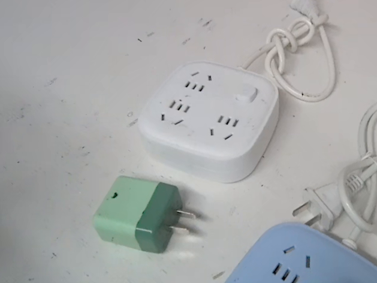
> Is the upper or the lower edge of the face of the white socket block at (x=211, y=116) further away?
Upper.
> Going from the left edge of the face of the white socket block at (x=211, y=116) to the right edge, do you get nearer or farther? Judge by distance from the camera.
Nearer.
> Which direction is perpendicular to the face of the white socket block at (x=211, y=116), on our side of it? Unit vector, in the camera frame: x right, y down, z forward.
x=-0.15, y=-0.67, z=-0.73
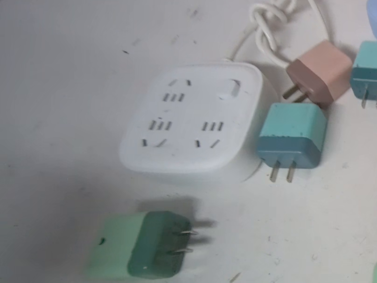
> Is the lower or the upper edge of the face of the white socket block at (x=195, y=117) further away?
Upper.
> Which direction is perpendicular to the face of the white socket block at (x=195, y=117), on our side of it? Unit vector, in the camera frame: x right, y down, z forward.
x=-0.58, y=-0.47, z=-0.66
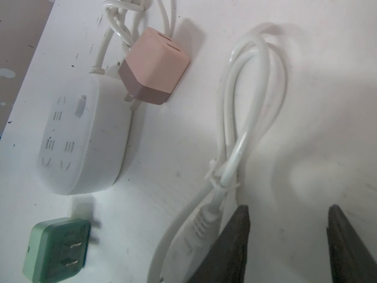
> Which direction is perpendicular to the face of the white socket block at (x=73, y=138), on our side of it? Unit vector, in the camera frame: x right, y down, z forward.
x=-0.77, y=-0.07, z=-0.63
